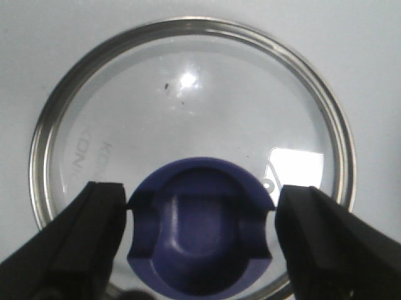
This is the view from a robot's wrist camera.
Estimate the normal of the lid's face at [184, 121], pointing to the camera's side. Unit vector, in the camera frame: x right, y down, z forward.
x=0.05, y=0.28, z=-0.96

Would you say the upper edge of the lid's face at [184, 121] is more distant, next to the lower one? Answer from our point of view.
No.

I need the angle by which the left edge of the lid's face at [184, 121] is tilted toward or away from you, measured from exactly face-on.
0°.

